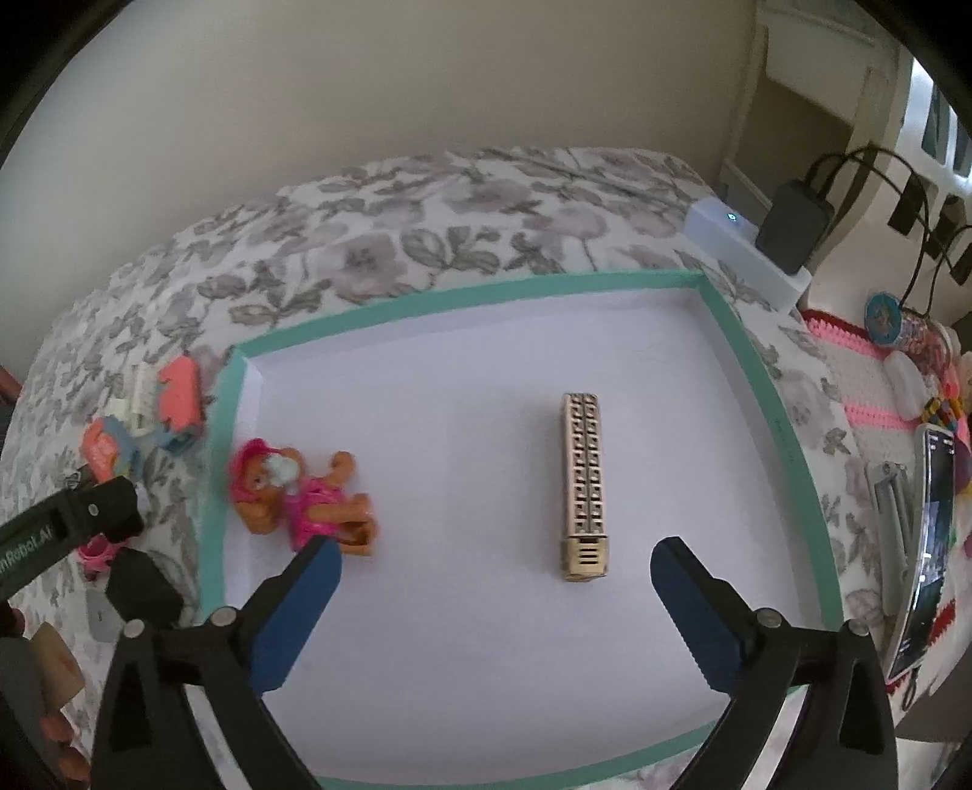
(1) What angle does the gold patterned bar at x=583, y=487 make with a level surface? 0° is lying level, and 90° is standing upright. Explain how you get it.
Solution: Ends: upper x=577, y=392; lower x=584, y=581
Axis, lower to upper (right, down, forward): (0.05, -0.87, 0.49)
Up: (-0.06, -0.51, -0.86)
Result: 1 deg
